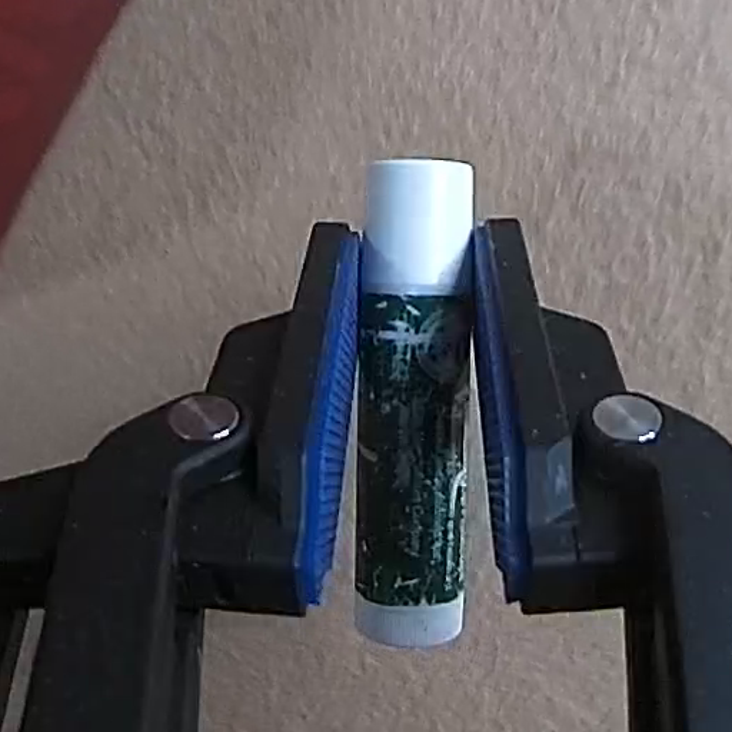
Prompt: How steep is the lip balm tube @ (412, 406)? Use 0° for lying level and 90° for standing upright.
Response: 4°

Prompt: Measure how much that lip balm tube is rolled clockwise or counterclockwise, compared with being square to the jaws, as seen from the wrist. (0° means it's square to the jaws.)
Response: 0°

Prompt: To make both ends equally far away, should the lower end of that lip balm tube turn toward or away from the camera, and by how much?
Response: turn it 9° toward the camera

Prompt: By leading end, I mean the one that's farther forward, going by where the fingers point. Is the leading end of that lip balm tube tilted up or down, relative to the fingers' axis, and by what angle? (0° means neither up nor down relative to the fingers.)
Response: 58° up

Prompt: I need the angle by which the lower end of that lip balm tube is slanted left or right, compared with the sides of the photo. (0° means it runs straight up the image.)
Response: 0°

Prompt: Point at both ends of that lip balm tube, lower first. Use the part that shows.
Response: (410, 649) and (414, 159)

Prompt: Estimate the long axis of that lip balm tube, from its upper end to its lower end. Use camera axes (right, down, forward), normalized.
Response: (-0.01, 1.00, 0.09)

